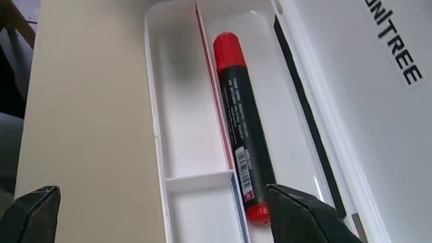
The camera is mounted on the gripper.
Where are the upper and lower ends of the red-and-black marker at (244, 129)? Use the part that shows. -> (226, 32) and (262, 223)
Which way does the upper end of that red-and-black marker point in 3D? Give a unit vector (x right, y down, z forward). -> [-0.13, -0.82, 0.55]
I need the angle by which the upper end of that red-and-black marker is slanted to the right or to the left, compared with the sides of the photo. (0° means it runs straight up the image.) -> To the left by 11 deg.
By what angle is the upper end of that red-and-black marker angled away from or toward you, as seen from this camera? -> Away from me by 34 deg.
